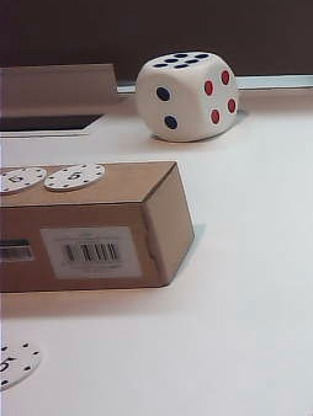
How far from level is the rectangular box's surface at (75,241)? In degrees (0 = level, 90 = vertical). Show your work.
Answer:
Normal (right, down, forward): (-0.35, 0.46, -0.82)
Up: (-0.22, -0.87, -0.45)
Result: 87°.
